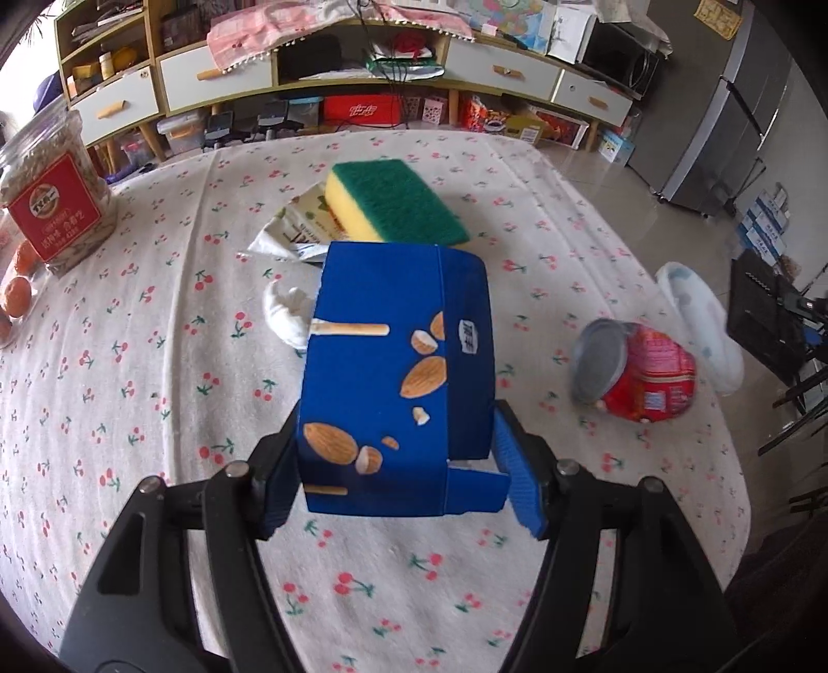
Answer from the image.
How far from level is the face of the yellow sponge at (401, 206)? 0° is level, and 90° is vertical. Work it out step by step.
Normal (right, down, forward): x=0.33, y=-0.47, z=-0.82
Up: x=0.16, y=-0.48, z=-0.86
Result: 10 deg
